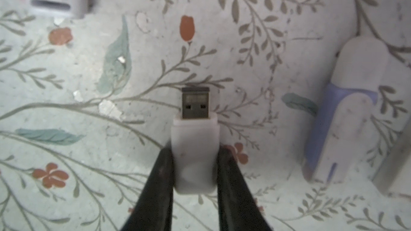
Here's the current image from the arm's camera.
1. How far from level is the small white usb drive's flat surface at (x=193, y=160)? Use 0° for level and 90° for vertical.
3 degrees
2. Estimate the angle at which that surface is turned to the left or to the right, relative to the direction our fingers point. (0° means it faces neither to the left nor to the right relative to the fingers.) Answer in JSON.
{"direction": "right", "degrees": 3}
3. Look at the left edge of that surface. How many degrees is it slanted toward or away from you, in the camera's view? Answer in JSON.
{"direction": "toward", "degrees": 3}
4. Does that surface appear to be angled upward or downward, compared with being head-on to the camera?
down
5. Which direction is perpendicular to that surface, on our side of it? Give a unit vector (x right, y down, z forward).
x=0.08, y=0.52, z=-0.85
